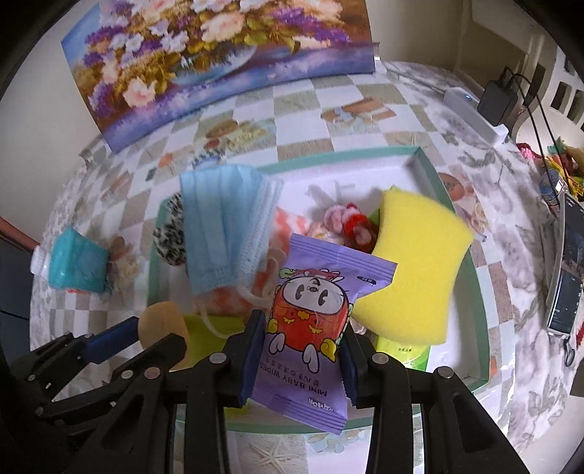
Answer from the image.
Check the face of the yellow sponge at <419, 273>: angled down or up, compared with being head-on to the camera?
up

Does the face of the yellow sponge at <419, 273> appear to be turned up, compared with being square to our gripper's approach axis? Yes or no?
yes

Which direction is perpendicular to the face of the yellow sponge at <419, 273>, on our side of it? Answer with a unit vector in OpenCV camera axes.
[-0.15, -0.40, -0.90]

